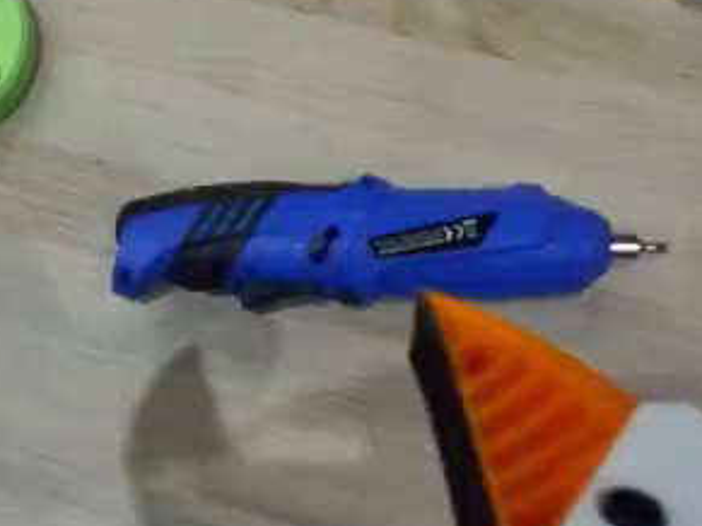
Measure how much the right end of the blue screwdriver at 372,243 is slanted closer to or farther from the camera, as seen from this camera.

4° farther from the camera

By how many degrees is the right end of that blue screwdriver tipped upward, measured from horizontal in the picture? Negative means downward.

0

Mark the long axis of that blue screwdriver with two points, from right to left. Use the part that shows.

664,242 and 113,244

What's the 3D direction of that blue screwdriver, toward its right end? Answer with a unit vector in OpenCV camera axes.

x=1.00, y=0.00, z=0.03

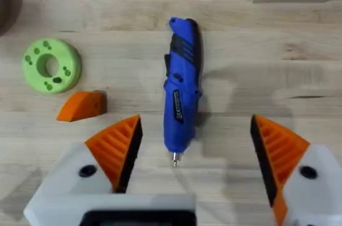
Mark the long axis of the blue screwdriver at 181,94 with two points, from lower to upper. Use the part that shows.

174,166 and 188,18

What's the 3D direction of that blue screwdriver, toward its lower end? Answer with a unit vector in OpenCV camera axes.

x=-0.09, y=0.99, z=0.04

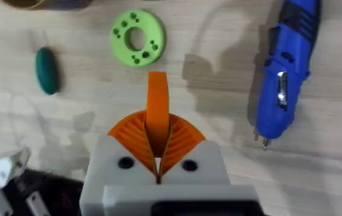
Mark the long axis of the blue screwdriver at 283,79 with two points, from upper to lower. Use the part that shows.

305,0 and 264,149

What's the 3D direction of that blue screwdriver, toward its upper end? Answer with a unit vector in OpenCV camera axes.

x=0.13, y=-0.95, z=-0.27

